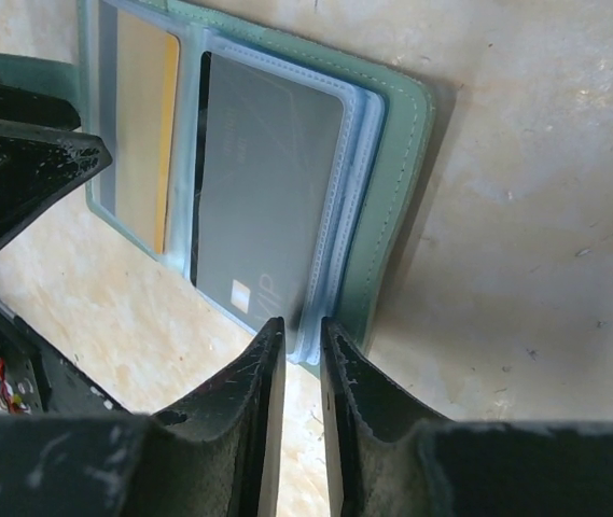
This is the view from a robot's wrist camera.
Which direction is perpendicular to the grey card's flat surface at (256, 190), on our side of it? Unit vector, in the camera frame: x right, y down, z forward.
[-0.62, 0.28, -0.73]
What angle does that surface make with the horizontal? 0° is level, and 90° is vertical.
2°.
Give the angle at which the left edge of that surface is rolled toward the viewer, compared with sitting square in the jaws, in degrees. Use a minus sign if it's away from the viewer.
-38
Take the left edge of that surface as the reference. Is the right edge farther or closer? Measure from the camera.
Closer.
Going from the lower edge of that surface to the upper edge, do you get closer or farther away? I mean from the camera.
Closer.
